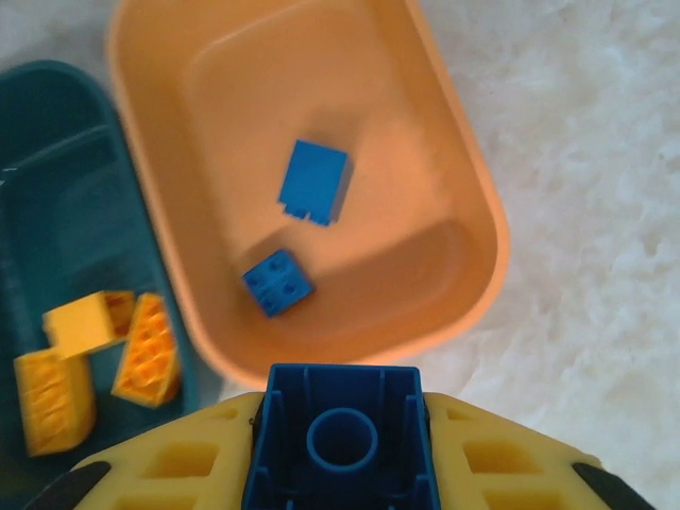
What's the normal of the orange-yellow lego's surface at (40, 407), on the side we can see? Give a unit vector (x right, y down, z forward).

[-0.04, -0.10, -0.99]

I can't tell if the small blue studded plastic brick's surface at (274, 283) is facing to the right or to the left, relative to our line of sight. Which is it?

left

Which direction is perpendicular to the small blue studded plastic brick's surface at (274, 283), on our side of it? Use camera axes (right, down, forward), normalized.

[-0.13, -0.05, -0.99]

